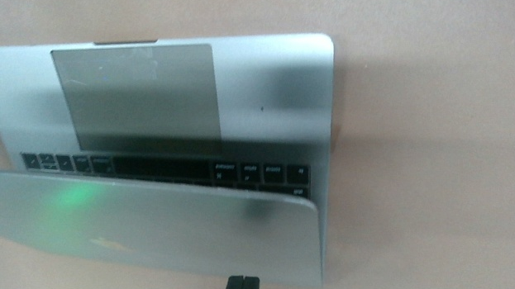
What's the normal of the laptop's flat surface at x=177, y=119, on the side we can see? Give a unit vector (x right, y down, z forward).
x=-0.24, y=0.32, z=-0.92
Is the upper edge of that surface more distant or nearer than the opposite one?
nearer
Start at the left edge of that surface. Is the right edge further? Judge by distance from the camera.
no
